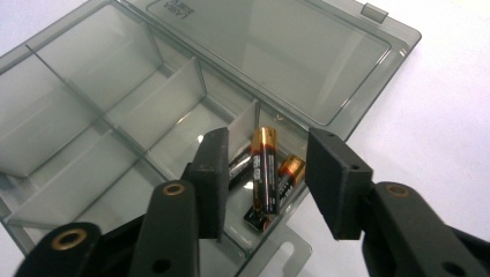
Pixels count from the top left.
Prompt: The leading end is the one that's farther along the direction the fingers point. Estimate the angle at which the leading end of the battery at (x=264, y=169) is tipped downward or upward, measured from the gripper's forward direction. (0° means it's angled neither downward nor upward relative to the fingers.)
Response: 47° up.

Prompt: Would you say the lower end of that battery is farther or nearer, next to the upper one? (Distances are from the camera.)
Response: Nearer.

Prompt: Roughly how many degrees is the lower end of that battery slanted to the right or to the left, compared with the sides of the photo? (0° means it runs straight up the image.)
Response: 1° right.

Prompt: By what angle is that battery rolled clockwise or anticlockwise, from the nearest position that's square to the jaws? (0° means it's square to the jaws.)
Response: 0°.

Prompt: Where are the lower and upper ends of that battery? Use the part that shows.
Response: (x=265, y=214) and (x=263, y=127)

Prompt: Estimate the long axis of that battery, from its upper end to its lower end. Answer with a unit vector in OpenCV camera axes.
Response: (-0.01, 0.91, -0.42)

